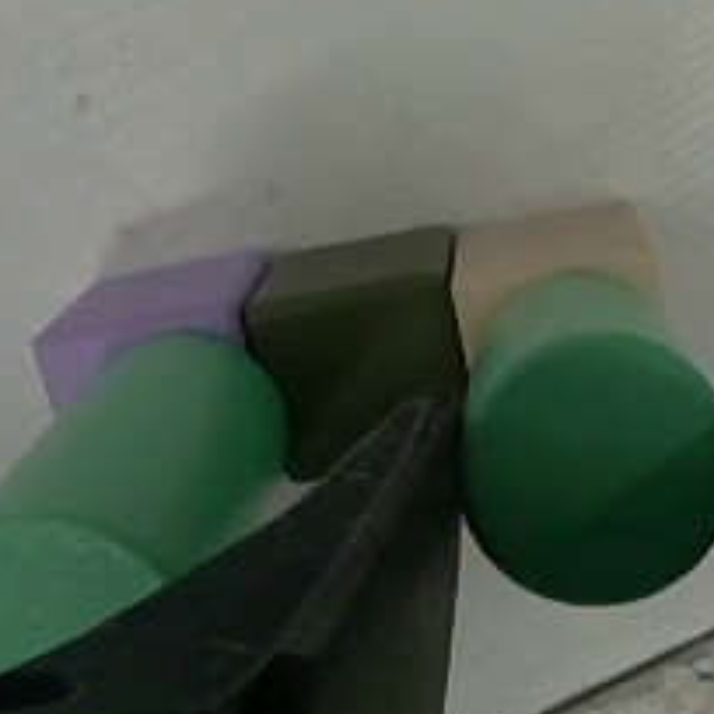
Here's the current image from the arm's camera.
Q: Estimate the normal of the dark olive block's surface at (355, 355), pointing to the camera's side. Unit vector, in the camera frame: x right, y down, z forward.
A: x=-0.03, y=0.27, z=-0.96
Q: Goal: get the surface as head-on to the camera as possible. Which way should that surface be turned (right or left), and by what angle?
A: Turn it 2 deg right.
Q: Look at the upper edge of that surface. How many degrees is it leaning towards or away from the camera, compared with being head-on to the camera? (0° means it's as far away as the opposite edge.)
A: 16 deg towards.
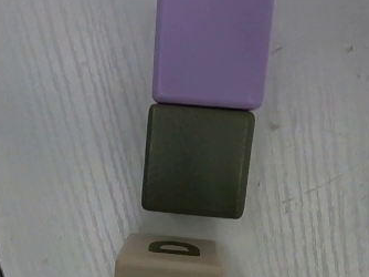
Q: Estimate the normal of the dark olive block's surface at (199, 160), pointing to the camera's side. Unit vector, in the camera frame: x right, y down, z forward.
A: x=-0.04, y=-0.02, z=-1.00
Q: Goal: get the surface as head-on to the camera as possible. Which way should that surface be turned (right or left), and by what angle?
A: Turn it 1 deg right.
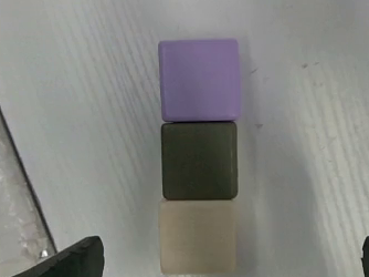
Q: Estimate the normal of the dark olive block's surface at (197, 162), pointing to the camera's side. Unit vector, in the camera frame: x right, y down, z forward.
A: x=-0.13, y=0.05, z=-0.99
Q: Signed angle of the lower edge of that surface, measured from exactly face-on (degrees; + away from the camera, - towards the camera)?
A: 6
